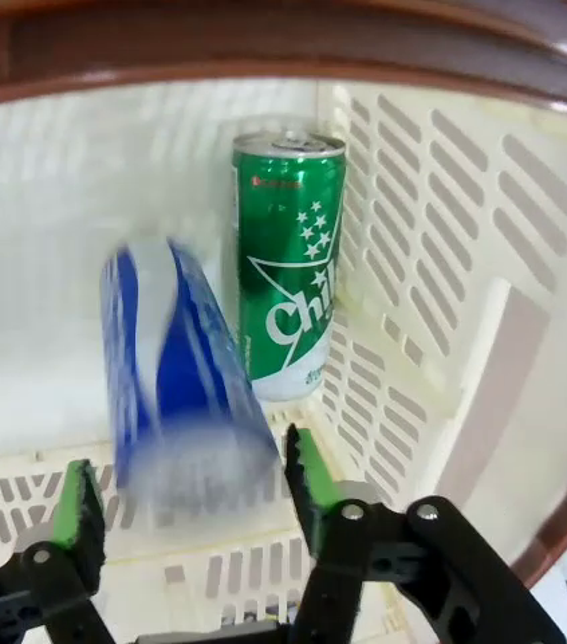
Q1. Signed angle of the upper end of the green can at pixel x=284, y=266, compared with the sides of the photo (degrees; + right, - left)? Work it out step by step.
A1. Ends: upper x=284, y=132; lower x=279, y=399
Result: 1

